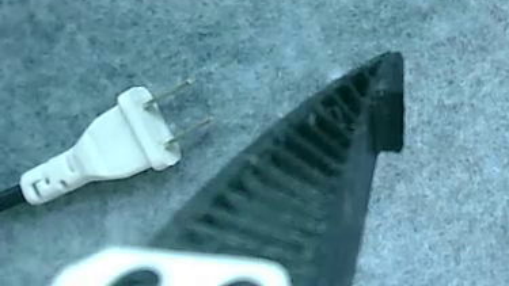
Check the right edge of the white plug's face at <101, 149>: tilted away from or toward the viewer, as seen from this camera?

toward

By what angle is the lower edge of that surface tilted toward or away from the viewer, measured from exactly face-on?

8 degrees away

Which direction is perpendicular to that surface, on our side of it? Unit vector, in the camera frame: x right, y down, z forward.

x=-0.24, y=0.13, z=-0.96

